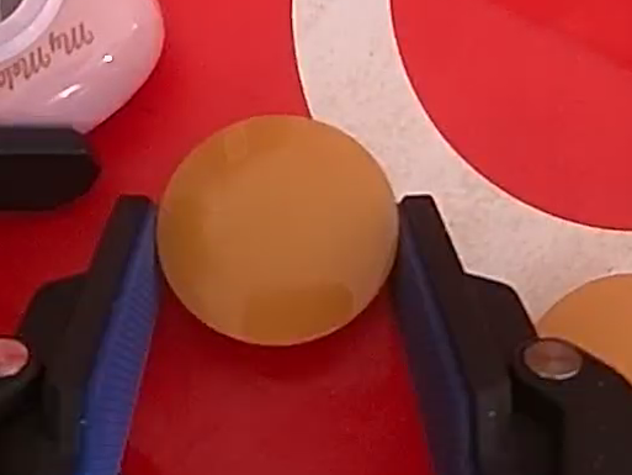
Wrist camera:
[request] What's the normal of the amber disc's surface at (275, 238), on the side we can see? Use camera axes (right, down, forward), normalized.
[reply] x=-0.05, y=-0.26, z=-0.97
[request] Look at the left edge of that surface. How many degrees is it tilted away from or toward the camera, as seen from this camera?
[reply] 6° away
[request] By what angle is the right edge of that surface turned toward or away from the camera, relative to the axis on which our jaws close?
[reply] 6° toward
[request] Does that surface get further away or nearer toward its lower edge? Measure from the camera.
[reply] nearer
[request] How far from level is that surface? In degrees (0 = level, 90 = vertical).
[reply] 3°
